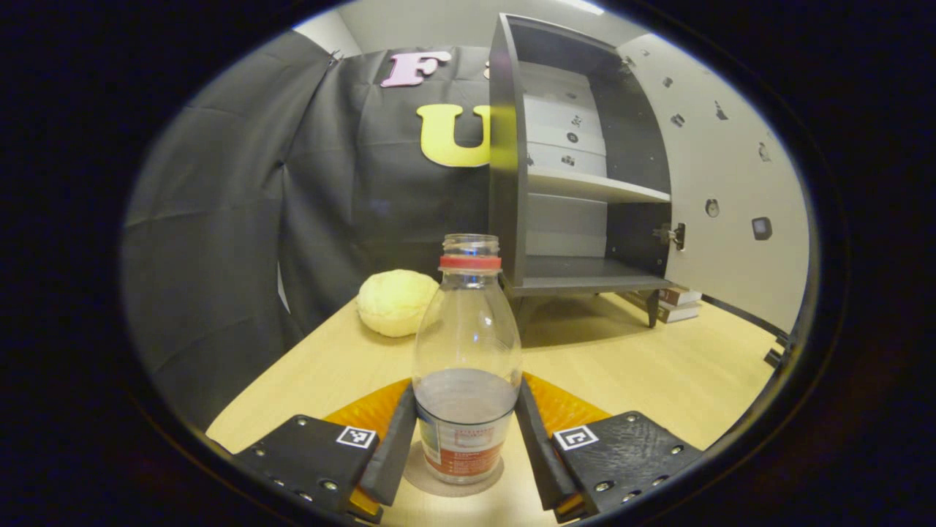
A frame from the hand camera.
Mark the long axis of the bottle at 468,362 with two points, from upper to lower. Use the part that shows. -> 474,234 and 460,483
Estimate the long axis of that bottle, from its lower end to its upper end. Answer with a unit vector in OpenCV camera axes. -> (0.04, -0.99, 0.14)
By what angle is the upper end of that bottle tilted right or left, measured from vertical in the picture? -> Right by 3 degrees
